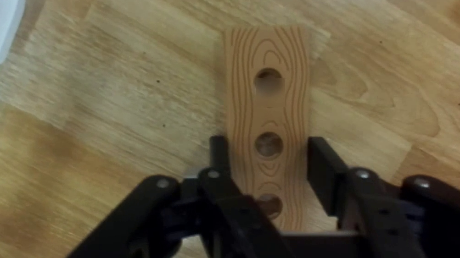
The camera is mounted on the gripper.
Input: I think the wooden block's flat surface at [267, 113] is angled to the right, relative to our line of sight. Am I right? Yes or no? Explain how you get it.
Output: Normal (right, down, forward): x=0.12, y=0.14, z=-0.98
Result: Yes.
